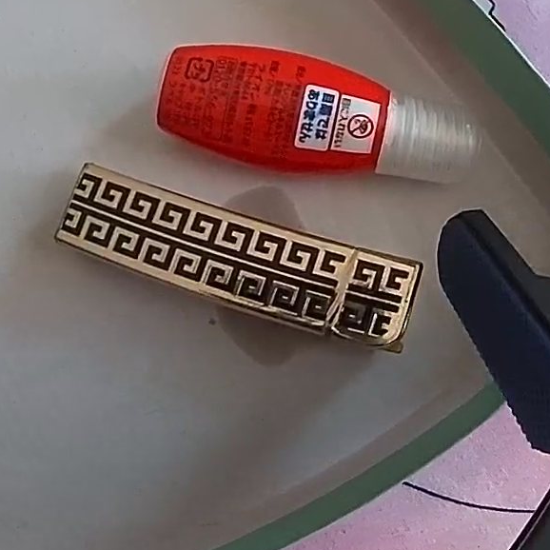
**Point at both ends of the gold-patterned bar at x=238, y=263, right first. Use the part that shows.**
x=412, y=310 and x=67, y=202

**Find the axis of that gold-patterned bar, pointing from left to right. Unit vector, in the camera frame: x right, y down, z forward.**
x=0.95, y=0.30, z=-0.05

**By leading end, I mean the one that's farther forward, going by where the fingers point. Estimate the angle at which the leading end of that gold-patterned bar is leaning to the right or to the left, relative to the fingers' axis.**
To the left by 69 deg

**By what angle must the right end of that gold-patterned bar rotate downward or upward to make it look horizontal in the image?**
Turn it upward by 17 deg

